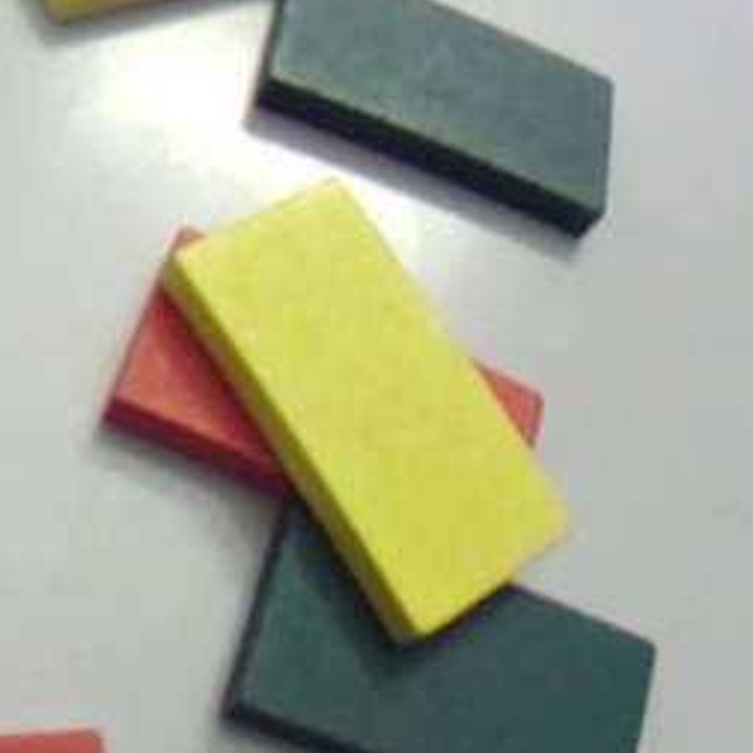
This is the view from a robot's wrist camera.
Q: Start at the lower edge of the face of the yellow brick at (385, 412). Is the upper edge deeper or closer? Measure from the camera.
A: deeper
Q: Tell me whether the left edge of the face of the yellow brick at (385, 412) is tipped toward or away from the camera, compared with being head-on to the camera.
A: toward the camera
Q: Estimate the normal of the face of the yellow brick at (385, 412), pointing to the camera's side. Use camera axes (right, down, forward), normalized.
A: (0.40, -0.37, -0.84)
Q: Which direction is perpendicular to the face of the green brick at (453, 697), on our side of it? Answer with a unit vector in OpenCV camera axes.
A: (0.39, -0.36, -0.85)
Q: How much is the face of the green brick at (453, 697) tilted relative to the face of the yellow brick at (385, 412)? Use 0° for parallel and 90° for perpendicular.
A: 1°
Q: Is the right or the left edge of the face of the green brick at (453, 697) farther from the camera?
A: the right edge
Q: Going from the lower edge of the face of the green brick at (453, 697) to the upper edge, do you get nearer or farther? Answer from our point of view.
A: farther
